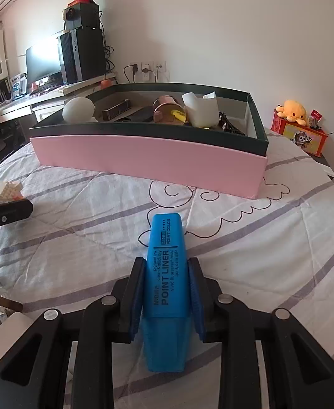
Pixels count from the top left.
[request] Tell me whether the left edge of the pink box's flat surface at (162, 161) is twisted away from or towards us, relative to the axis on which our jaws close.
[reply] away
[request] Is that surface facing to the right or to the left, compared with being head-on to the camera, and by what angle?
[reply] left by 21°
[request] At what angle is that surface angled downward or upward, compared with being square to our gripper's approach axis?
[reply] down by 31°
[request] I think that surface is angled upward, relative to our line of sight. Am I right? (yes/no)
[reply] no
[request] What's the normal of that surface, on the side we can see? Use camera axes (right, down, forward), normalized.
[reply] x=-0.30, y=0.64, z=-0.71
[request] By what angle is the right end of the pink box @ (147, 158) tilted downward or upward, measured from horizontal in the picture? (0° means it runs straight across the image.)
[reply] down by 7°
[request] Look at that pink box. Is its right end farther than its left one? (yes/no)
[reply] no
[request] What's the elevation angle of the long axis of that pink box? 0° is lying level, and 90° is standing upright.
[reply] 1°
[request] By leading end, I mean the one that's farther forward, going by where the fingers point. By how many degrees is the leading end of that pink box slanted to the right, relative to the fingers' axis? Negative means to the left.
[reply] -74
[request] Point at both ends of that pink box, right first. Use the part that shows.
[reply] (263, 181) and (29, 150)
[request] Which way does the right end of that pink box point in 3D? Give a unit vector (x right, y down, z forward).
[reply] x=0.95, y=0.20, z=-0.23
